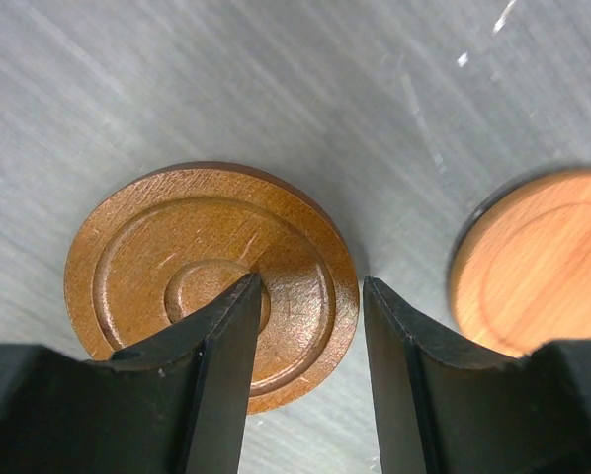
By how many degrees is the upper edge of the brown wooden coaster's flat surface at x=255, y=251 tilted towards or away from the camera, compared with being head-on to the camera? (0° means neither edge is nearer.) 23 degrees towards
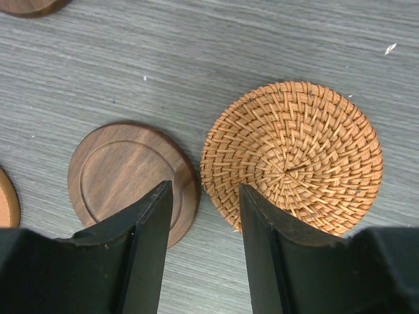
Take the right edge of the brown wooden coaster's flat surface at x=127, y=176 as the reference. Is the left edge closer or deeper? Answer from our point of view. deeper
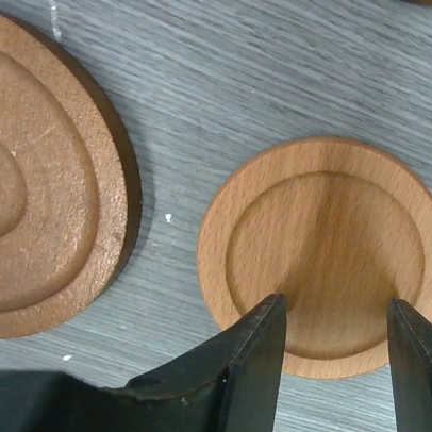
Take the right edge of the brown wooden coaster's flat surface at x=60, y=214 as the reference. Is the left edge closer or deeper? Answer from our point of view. deeper
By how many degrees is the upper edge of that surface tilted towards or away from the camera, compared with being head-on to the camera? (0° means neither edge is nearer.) 14 degrees towards
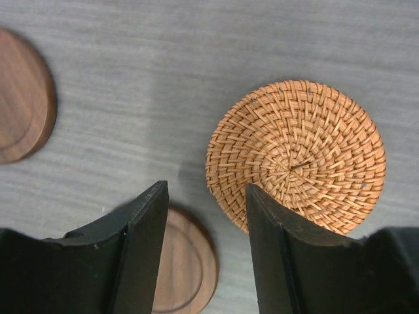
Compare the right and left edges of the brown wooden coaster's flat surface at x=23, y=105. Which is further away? left
